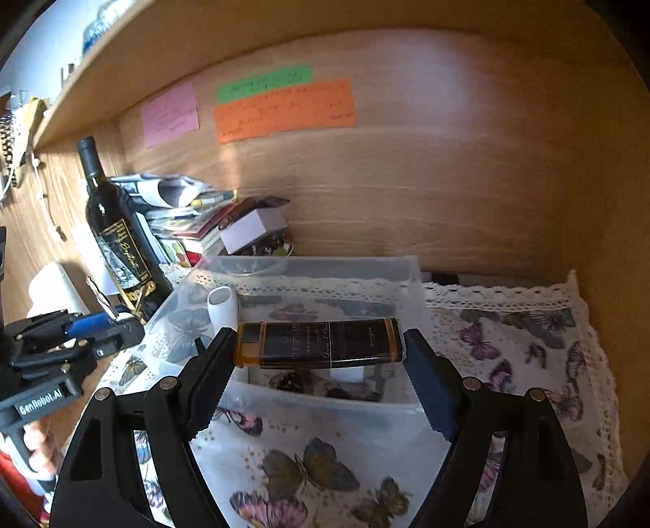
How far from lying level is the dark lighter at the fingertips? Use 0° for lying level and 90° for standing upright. 6 deg
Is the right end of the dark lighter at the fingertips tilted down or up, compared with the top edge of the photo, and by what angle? up by 2 deg
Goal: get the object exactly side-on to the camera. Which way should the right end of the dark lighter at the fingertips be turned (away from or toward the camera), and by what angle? turn it toward the camera by 1 deg
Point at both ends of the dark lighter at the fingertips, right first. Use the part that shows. (405, 339) and (234, 345)
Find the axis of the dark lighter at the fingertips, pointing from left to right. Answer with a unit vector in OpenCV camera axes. [1.00, -0.03, 0.04]
